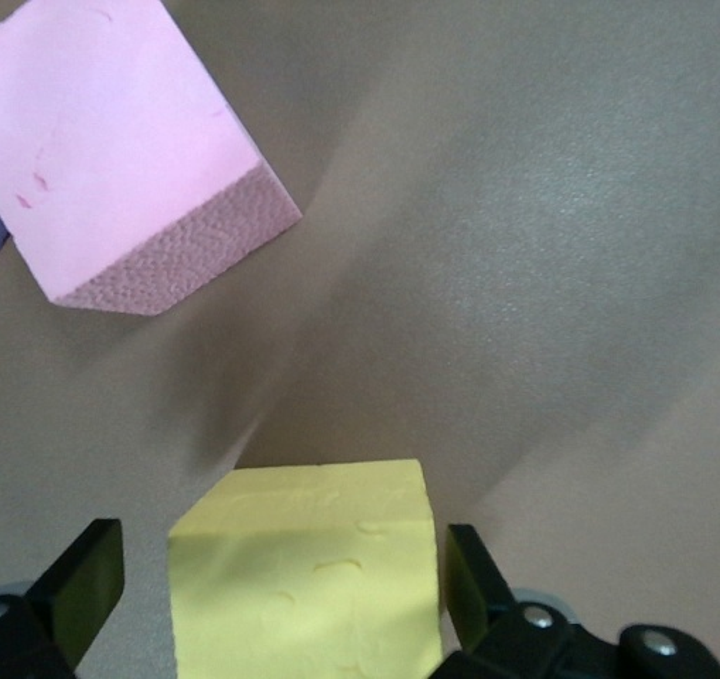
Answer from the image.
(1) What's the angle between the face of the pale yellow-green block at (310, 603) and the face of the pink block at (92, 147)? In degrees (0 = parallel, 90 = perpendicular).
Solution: 1°
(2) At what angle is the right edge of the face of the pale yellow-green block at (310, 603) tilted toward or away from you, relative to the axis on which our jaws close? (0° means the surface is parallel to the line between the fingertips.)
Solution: toward me by 6°
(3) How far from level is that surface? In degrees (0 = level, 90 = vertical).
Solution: 1°
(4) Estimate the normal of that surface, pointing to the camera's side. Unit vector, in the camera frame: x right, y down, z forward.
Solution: (-0.03, 0.00, -1.00)
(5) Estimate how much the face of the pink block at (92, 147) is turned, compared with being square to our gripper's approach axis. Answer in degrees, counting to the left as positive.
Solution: 6
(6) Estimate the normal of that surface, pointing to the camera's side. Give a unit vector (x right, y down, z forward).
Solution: (-0.03, 0.01, -1.00)
